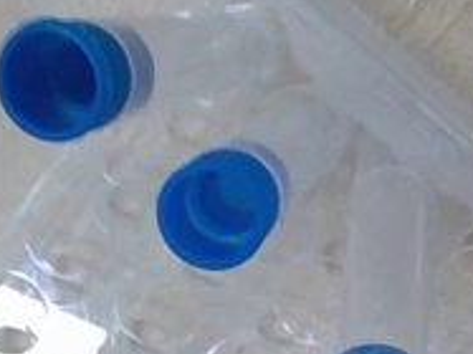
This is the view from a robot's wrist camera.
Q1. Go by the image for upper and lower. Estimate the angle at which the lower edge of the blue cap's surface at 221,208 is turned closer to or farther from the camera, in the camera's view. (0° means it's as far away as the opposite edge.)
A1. closer to the camera by 8 degrees

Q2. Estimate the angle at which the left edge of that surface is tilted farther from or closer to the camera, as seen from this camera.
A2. closer to the camera by 2 degrees

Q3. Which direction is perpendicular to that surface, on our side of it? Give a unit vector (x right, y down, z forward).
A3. [0.04, -0.17, -0.99]

